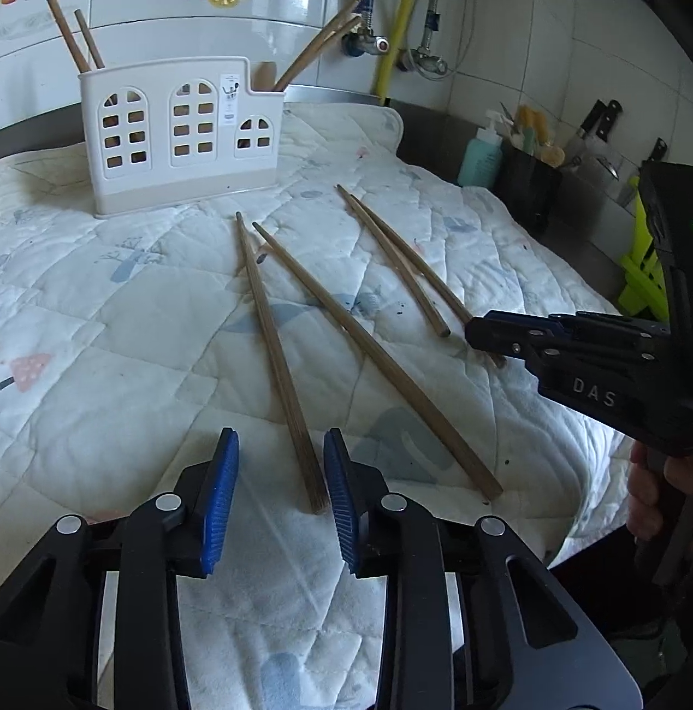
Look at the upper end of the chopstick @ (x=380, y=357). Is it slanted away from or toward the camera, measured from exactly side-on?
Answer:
away
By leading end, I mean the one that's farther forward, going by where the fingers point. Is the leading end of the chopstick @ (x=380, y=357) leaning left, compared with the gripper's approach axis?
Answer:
yes
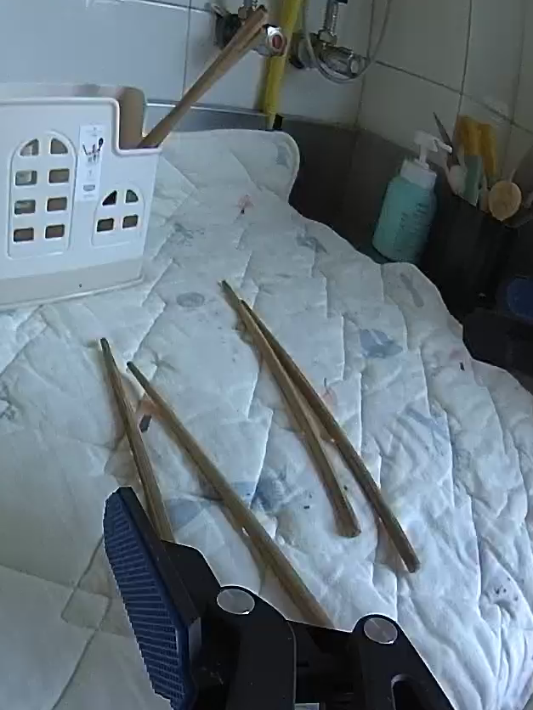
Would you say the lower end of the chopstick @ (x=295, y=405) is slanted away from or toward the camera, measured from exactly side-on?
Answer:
toward
